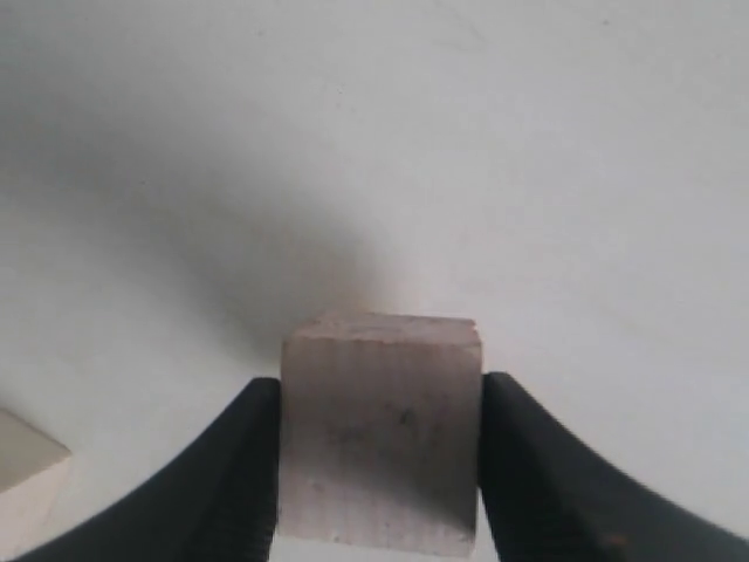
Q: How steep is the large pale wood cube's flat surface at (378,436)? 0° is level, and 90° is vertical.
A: 2 degrees
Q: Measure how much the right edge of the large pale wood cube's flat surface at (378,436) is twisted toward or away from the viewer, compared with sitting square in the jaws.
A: toward the viewer by 8 degrees
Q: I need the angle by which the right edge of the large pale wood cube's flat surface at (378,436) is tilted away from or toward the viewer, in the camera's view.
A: toward the viewer by 7 degrees
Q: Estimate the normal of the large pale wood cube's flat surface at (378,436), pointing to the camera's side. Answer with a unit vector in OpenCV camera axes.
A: x=-0.11, y=0.06, z=-0.99
